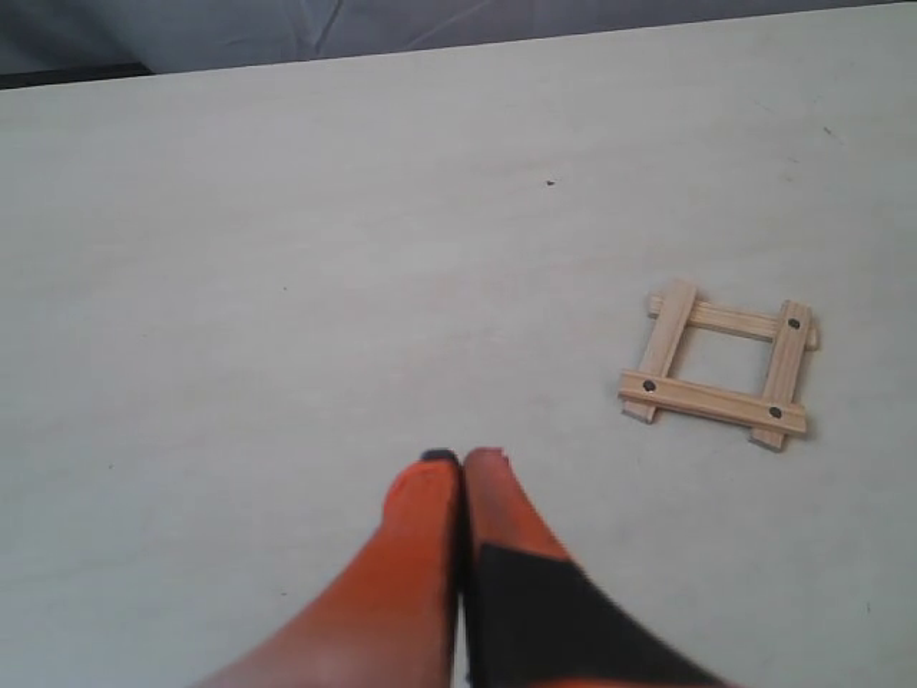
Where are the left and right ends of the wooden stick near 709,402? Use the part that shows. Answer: 619,383 and 807,422
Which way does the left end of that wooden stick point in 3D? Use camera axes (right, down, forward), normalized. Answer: (-0.98, -0.20, 0.02)
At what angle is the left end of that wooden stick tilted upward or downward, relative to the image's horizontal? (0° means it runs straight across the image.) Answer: 12° up
